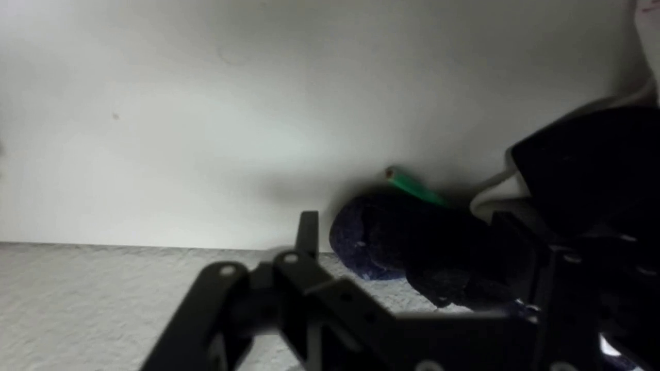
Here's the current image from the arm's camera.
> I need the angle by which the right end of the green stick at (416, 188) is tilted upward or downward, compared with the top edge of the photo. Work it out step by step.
Ends: right (448, 206); left (385, 171)
Result: 29° down
